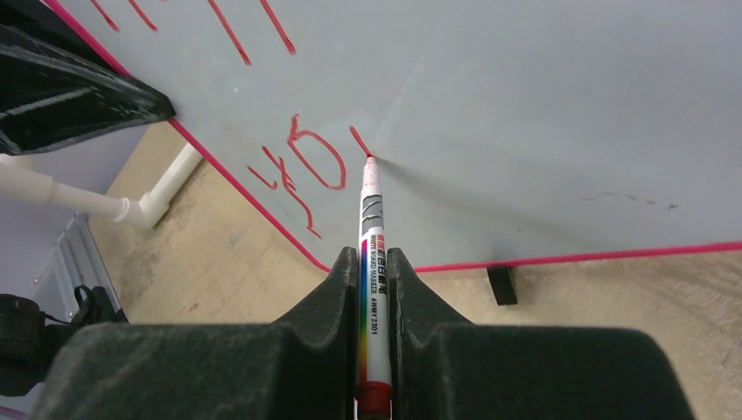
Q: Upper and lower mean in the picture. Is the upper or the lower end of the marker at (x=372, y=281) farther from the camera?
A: upper
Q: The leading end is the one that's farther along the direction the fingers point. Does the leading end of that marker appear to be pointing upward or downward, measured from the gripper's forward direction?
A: down
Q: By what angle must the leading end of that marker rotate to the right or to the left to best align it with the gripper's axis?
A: turn it 1 degree right
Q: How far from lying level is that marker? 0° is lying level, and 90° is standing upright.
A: 31 degrees
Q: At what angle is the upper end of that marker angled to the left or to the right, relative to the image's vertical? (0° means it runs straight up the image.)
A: 1 degree left
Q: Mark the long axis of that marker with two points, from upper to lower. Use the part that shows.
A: (x=369, y=156) and (x=375, y=419)
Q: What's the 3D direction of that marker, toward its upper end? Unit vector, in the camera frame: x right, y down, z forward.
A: [-0.01, -0.52, 0.86]
